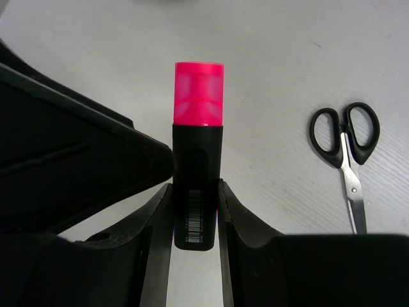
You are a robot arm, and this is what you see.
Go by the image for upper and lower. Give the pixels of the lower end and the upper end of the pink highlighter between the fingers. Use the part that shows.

(195, 250) and (202, 62)

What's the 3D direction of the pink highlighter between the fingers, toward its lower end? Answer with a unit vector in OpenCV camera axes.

[-0.04, 0.98, 0.18]

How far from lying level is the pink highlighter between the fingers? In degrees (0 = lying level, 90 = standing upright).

12°

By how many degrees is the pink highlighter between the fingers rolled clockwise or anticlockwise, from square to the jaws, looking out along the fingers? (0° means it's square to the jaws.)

4° clockwise

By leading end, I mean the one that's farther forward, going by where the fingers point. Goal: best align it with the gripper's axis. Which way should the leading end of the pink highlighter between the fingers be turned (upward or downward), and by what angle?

Turn it 51° down

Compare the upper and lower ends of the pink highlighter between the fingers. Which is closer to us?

Upper

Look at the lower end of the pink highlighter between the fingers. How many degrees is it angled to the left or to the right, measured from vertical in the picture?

2° left

